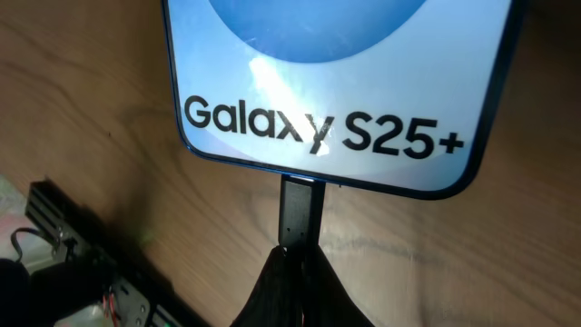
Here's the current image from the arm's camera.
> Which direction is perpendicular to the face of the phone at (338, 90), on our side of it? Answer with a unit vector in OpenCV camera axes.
(-0.34, 0.36, -0.87)
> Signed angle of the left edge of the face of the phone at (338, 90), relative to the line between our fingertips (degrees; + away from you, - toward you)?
20
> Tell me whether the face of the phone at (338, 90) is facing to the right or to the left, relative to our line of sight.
left
